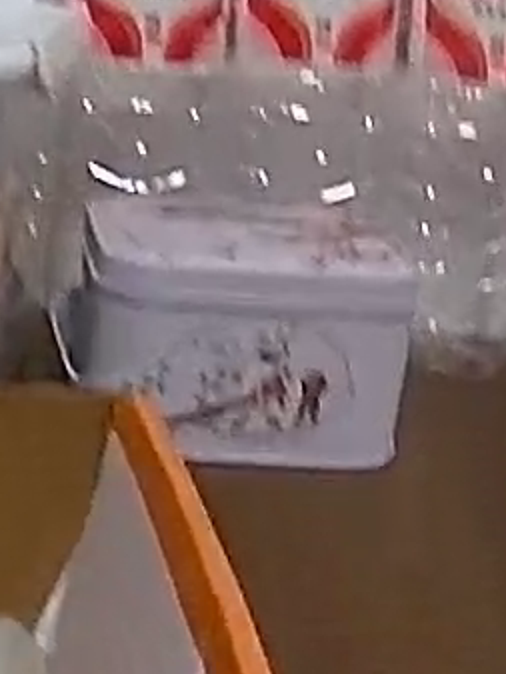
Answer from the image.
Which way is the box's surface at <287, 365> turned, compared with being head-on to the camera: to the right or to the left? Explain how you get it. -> Normal (right, down, forward): x=0.25, y=0.26, z=-0.93
Result: Right.
